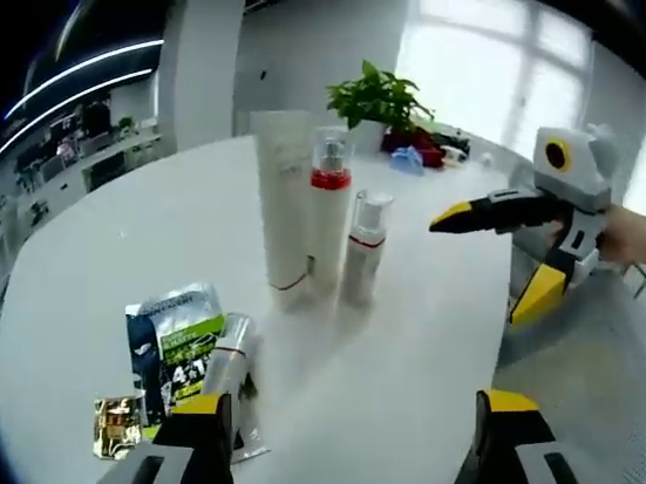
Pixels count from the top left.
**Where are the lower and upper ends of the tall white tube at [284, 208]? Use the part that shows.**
[289, 307] and [286, 110]

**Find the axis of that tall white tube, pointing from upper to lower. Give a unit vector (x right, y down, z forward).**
[-0.05, 0.84, 0.55]

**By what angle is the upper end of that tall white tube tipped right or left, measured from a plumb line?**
1 deg left.

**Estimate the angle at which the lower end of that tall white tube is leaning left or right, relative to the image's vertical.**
1 deg right.

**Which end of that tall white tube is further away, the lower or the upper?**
Lower.

